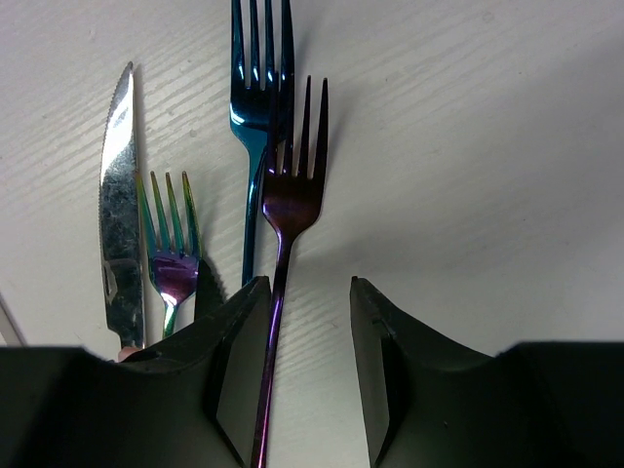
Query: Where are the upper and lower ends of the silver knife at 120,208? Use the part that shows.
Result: 119,60 and 123,350
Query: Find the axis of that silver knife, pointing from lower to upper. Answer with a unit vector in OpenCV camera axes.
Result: [0.11, -0.96, -0.25]
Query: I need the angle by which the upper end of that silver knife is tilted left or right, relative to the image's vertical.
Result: 1 degree left
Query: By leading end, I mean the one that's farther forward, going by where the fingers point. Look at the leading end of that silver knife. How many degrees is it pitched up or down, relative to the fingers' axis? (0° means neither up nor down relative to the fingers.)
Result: 55 degrees up
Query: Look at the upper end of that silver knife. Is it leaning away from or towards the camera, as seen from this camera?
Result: Towards
